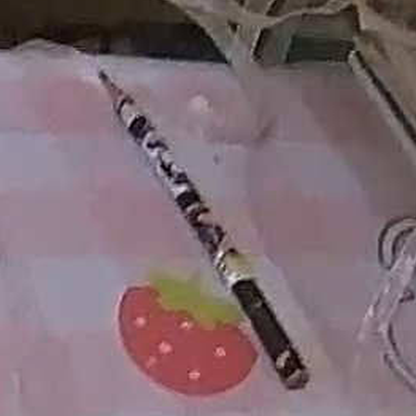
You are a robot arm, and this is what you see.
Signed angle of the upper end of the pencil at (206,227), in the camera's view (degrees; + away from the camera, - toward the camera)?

40

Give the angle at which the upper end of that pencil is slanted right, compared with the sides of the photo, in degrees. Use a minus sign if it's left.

-33

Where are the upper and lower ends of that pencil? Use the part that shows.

(100,72) and (301,388)

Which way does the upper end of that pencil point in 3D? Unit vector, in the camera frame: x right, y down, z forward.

[-0.44, -0.63, 0.63]

